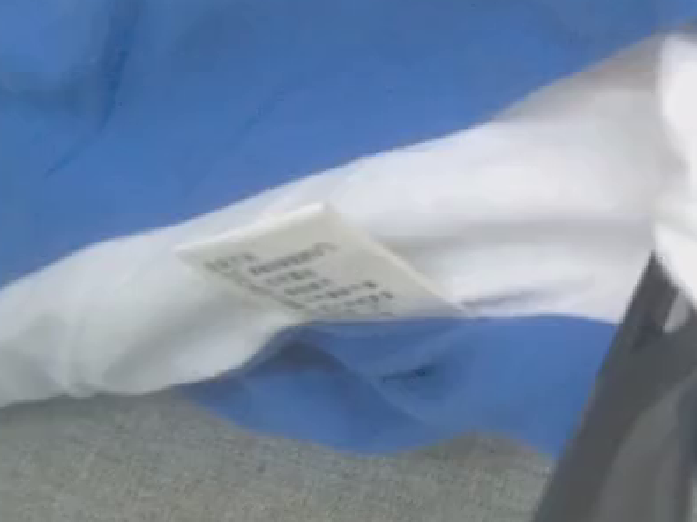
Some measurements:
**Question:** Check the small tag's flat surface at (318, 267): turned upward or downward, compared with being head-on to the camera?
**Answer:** Downward

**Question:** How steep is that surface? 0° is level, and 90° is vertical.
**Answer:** 66°

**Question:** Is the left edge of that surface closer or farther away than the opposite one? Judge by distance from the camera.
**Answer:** Farther away

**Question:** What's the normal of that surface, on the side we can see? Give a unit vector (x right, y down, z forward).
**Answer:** [-0.43, 0.70, -0.57]

